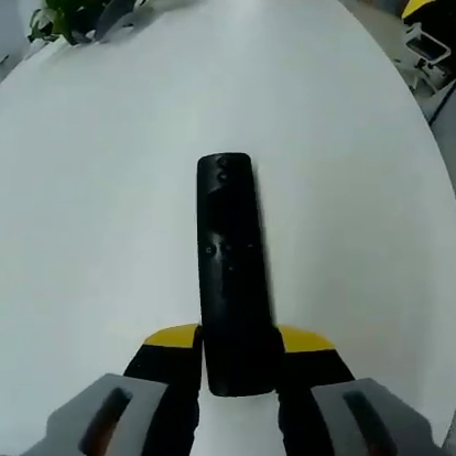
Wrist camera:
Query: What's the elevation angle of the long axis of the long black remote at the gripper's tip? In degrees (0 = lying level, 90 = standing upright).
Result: 2 deg
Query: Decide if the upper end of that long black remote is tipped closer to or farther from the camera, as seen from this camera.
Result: Farther from the camera
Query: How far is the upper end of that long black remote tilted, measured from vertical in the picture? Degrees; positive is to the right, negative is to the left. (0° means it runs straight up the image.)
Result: -4
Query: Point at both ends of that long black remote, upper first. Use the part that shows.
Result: [224, 154] and [243, 395]
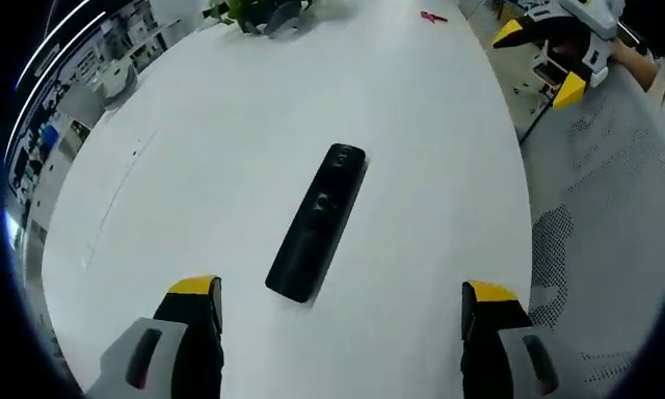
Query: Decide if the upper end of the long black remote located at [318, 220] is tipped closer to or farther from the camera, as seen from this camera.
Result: Farther from the camera
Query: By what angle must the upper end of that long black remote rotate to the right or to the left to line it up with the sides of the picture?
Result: Turn it 24 deg to the left
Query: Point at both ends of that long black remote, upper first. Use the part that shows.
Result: [352, 145] and [284, 296]
